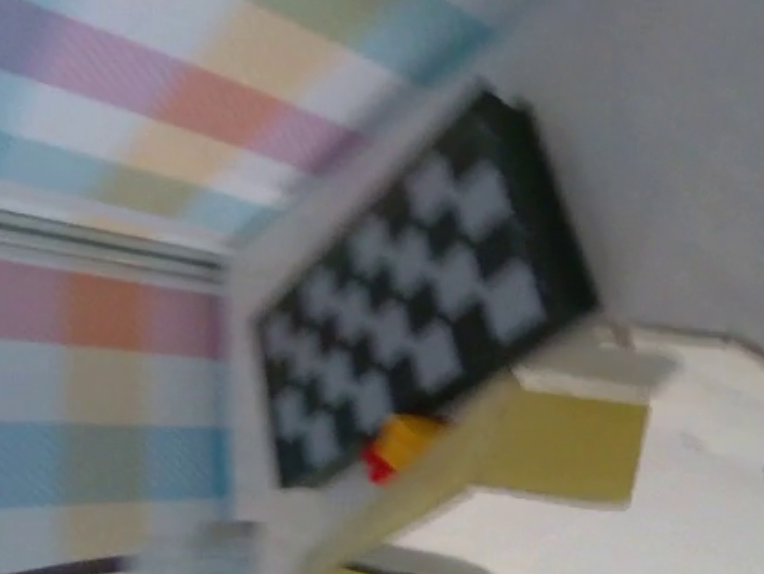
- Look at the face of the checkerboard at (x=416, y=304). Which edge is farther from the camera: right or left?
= The left edge.
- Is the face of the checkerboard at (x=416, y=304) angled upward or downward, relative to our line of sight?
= Upward.
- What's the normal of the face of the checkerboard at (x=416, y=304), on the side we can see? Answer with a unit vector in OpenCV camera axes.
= x=-0.80, y=-0.15, z=-0.58
